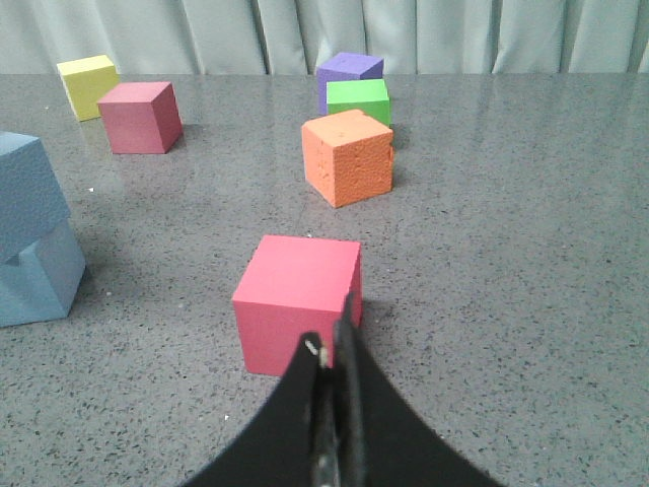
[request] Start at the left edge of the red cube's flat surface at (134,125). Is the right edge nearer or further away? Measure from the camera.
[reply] nearer
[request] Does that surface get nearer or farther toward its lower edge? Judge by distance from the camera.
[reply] farther
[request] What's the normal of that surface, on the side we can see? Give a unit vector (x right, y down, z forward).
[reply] (-0.10, 0.61, -0.79)
